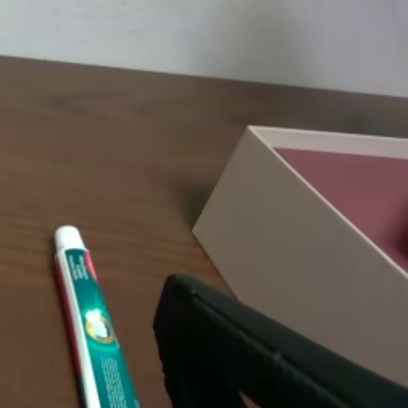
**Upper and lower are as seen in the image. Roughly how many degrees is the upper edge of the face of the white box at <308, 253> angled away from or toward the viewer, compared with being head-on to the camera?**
away from the viewer by 1°

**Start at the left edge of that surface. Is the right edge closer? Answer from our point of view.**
yes

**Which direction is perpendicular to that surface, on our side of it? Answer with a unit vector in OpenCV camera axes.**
x=-0.87, y=-0.04, z=-0.49

